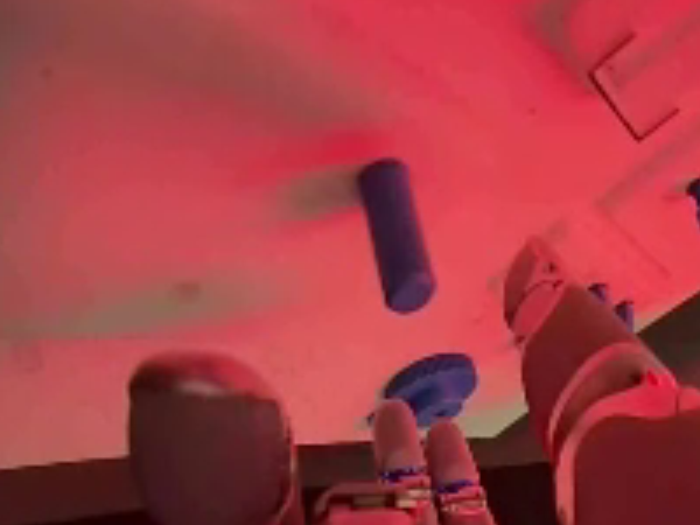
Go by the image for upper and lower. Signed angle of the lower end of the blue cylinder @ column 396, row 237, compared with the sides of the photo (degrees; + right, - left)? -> 14
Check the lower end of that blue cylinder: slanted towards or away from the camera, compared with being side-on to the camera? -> Towards the camera
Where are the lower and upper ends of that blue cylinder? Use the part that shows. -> column 414, row 311 and column 378, row 161
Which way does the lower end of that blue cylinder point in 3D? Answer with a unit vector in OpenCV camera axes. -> x=0.21, y=0.78, z=-0.59
